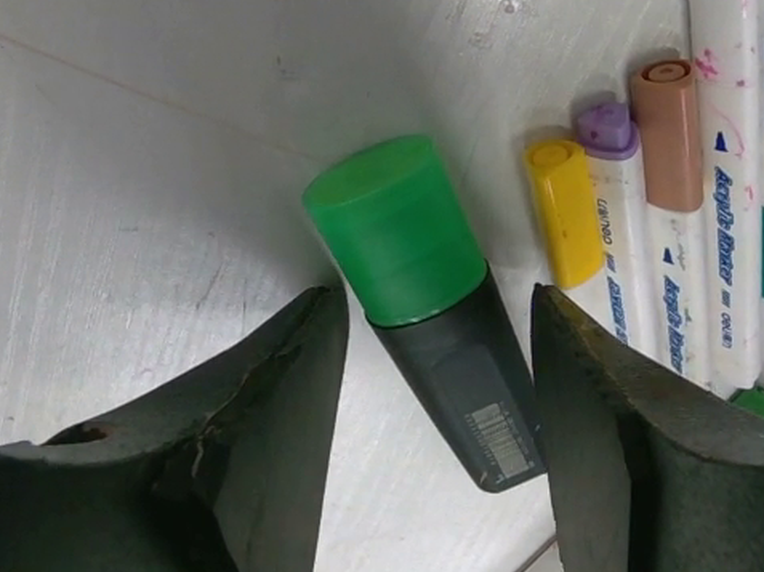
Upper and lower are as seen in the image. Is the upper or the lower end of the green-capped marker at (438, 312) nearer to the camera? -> upper
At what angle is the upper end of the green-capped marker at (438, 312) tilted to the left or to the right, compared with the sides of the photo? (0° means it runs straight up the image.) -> 25° left
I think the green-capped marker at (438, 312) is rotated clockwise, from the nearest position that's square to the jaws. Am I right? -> no
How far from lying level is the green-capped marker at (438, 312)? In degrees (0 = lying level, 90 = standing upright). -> 1°
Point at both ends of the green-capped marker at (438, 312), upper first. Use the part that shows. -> (364, 150) and (517, 484)
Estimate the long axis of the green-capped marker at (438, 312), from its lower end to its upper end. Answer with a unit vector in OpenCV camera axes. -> [-0.36, -0.70, -0.61]
